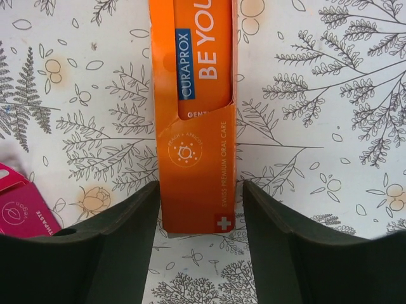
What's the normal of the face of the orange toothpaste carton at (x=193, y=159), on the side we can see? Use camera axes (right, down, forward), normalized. (0.00, 0.23, -0.97)
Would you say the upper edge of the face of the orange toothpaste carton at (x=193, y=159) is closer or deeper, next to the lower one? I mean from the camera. Closer
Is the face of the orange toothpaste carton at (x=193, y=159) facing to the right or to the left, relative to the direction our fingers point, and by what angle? Right by 1 deg
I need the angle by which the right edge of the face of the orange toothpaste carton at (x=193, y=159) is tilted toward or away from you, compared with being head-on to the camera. Toward by 2 deg
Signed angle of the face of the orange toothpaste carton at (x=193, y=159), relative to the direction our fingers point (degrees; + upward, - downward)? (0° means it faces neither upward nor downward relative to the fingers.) 36
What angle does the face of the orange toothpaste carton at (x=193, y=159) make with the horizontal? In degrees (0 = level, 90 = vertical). 3 deg
